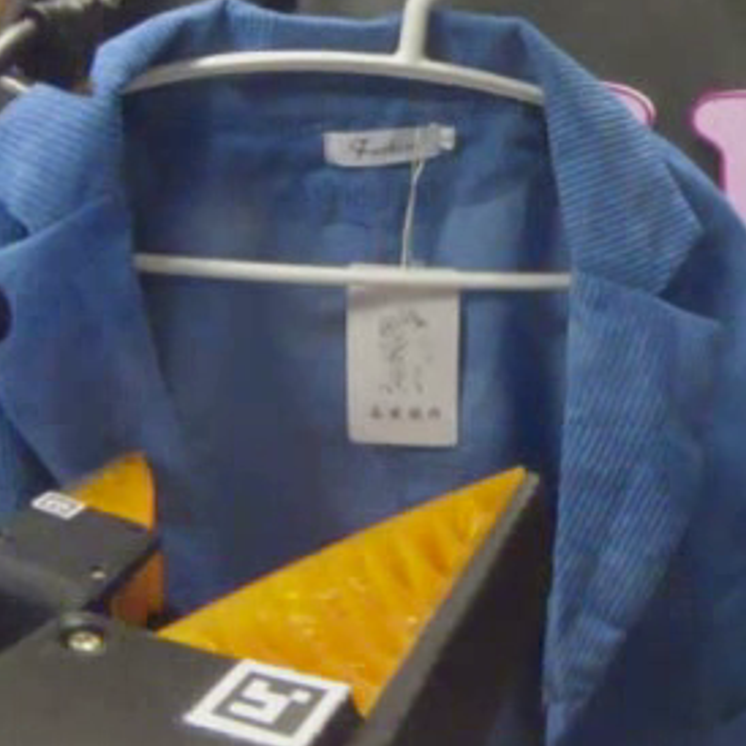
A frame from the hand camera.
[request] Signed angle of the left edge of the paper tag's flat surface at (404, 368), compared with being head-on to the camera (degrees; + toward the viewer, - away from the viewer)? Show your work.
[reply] Normal (right, down, forward): x=0.09, y=0.30, z=-0.95
Result: 7
